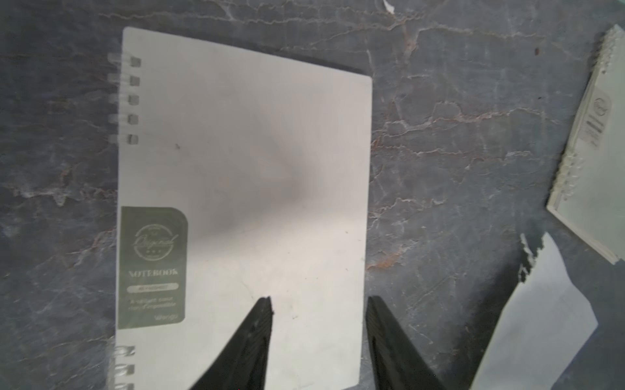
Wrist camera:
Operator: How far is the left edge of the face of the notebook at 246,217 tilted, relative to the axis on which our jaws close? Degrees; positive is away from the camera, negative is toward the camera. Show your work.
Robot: Normal (right, down, forward): (0.26, 0.07, -0.96)
Line between the fingertips: (1.00, 0.00, -0.01)
Result: -16
